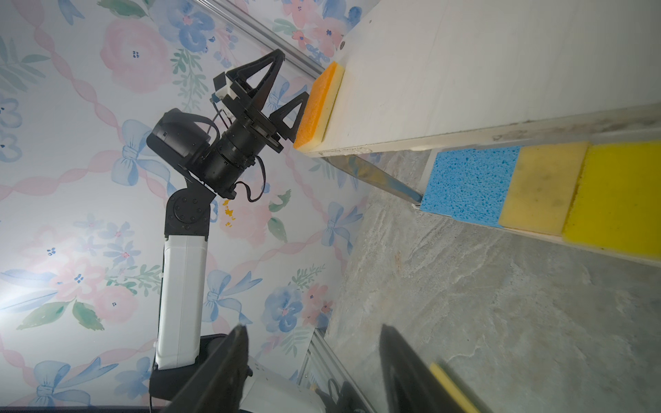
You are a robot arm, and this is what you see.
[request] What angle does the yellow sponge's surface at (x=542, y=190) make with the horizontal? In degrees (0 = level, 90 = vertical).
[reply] 1 degree
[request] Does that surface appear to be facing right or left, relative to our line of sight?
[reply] left
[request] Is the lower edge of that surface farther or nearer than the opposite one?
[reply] nearer
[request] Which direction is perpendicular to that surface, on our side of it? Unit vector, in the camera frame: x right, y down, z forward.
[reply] x=-0.83, y=-0.33, z=-0.46
